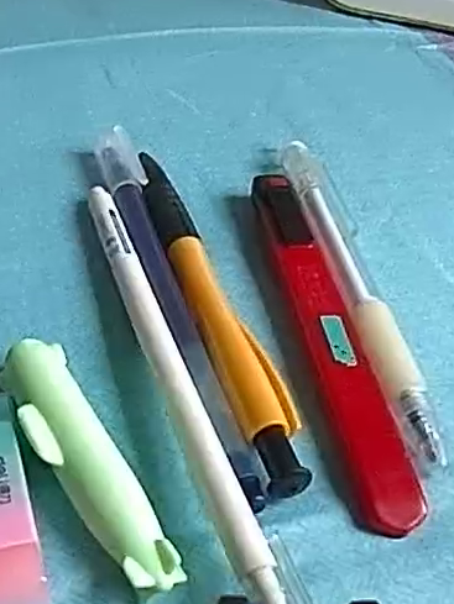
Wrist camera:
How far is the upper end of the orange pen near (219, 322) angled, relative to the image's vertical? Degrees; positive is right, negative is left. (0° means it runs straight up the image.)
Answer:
-26
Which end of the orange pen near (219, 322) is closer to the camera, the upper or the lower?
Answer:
Lower.
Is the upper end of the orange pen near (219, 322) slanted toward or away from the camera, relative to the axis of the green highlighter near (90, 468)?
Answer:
Away.
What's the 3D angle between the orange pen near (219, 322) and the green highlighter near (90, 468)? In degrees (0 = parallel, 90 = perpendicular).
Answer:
15 degrees.
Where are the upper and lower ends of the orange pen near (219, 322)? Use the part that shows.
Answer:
(139, 154) and (301, 491)
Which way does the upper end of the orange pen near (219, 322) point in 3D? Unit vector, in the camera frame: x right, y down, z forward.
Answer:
(-0.33, -0.65, 0.69)
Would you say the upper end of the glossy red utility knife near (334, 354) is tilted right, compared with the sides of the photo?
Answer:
No.
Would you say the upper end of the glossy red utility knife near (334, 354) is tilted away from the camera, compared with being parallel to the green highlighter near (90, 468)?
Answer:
Yes.
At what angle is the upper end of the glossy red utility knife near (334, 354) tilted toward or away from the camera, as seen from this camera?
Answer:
41 degrees away.
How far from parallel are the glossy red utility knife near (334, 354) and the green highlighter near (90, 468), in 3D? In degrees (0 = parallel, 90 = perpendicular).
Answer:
22 degrees.
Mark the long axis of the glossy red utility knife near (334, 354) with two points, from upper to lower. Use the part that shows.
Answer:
(264, 174) and (403, 536)
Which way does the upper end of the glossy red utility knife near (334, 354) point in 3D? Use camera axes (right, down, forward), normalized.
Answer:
(-0.19, -0.69, 0.70)
